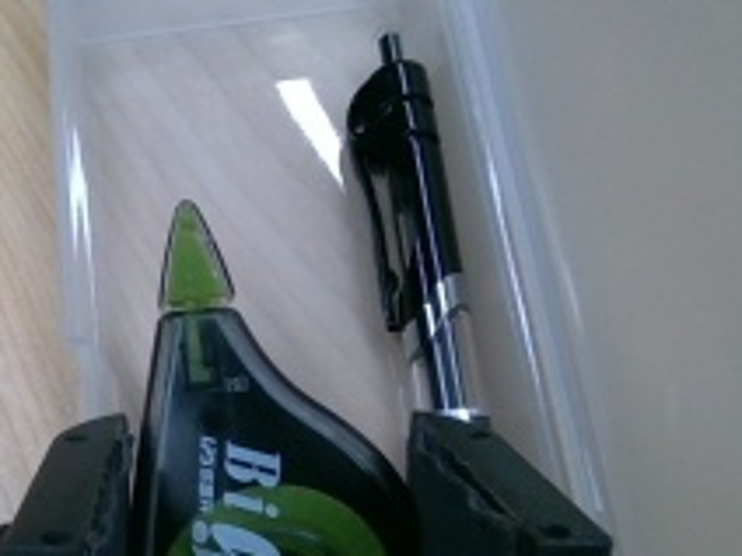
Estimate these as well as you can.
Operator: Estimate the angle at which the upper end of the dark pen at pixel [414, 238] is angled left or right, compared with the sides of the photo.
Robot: Left by 11°
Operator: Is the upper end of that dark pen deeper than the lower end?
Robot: Yes
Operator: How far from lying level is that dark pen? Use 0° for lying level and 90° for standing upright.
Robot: 4°
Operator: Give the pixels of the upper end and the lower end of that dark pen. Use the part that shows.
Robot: [377, 38] and [449, 423]
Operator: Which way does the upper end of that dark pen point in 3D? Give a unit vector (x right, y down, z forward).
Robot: [-0.17, -0.93, 0.33]
